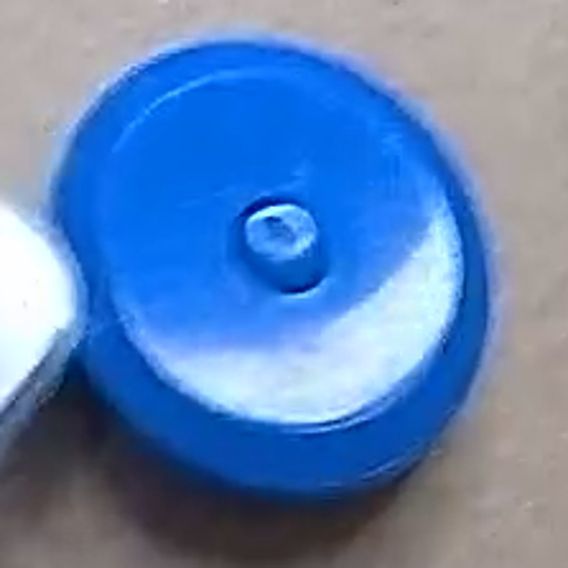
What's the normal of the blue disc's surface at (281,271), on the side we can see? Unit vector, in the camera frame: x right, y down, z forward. x=0.24, y=-0.35, z=-0.91
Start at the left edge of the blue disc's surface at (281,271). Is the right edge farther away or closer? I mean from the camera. farther away
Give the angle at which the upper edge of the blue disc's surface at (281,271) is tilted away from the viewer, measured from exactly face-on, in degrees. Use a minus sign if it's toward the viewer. 22
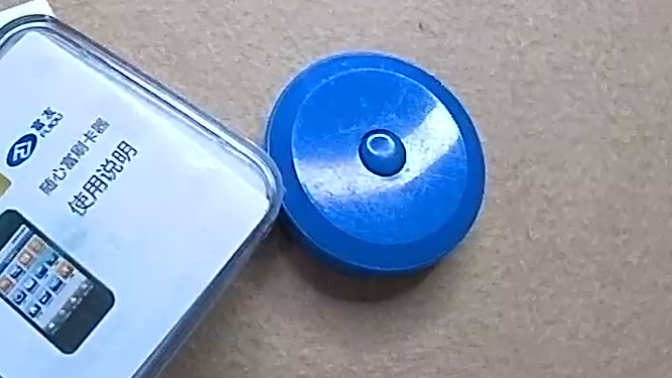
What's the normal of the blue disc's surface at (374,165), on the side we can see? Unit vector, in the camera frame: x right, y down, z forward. x=0.21, y=-0.27, z=-0.94
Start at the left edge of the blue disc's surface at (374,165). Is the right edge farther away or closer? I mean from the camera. farther away
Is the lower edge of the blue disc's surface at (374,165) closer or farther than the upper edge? closer
